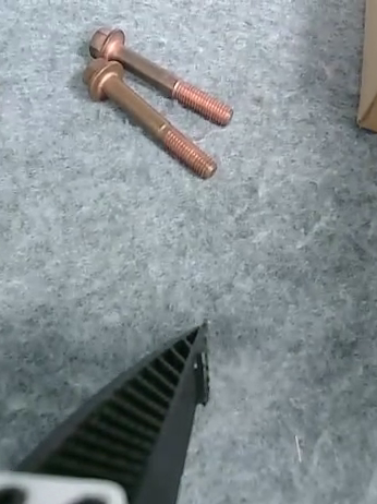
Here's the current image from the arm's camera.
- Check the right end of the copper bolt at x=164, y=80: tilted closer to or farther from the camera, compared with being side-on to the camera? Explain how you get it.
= Ends: right x=229, y=121; left x=93, y=34
Axis, left to right (right, down, forward): (0.84, 0.53, -0.09)
Result: Closer to the camera
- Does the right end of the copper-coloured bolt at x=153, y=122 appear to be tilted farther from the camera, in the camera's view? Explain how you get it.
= Ends: right x=212, y=174; left x=88, y=65
Axis, left to right (right, down, forward): (0.72, 0.66, -0.20)
Result: No
